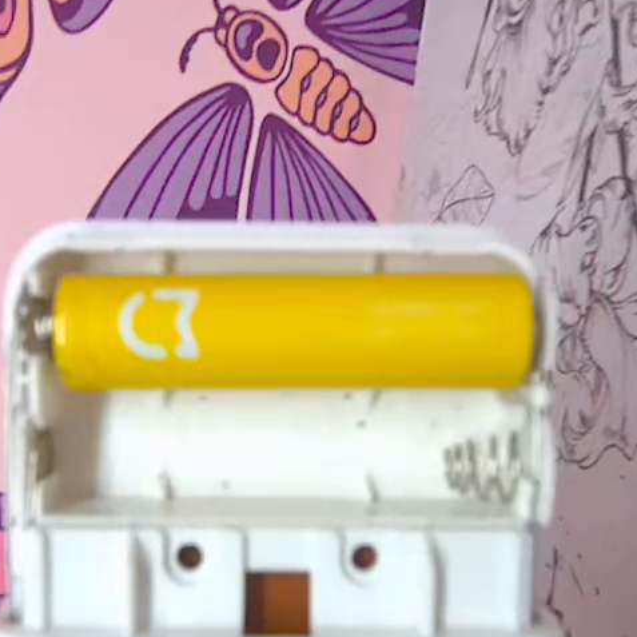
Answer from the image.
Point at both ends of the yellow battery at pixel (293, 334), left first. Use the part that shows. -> (51, 330) and (538, 338)
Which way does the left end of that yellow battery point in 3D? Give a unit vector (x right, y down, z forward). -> [-1.00, -0.02, -0.07]
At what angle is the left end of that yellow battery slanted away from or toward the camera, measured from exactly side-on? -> 3 degrees toward
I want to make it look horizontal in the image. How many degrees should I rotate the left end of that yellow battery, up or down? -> turn it 1 degree down
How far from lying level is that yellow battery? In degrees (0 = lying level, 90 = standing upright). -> 72 degrees
